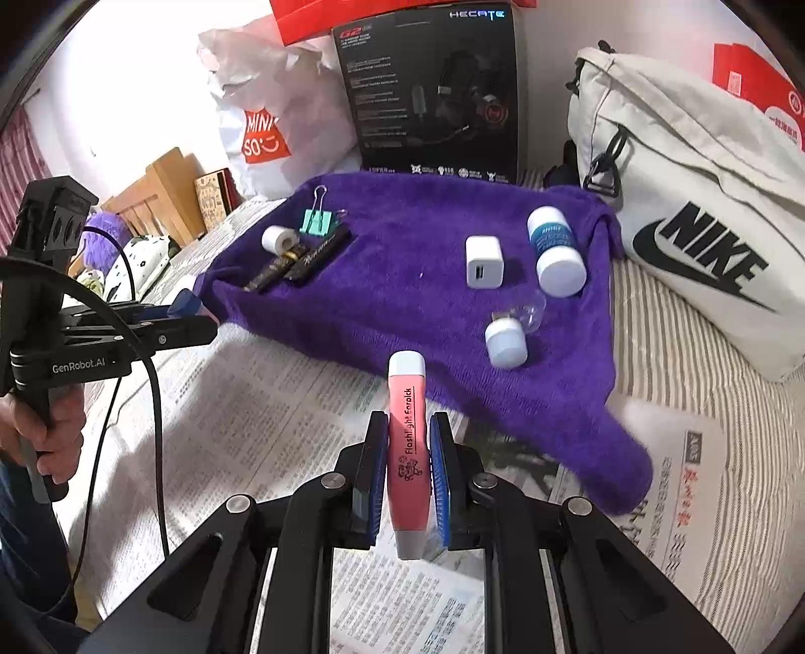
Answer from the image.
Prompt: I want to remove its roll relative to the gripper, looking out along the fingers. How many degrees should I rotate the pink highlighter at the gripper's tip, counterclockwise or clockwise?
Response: turn it clockwise by 2°

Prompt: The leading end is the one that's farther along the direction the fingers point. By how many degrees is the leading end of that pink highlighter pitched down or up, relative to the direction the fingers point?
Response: up by 48°

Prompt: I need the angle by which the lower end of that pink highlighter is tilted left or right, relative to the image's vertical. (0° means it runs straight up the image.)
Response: right by 1°

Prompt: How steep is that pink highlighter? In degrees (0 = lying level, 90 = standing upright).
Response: 9°

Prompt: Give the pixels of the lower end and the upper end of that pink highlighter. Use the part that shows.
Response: (410, 559) and (405, 350)

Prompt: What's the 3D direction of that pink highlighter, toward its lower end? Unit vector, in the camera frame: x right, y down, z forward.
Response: (0.01, 0.86, -0.51)

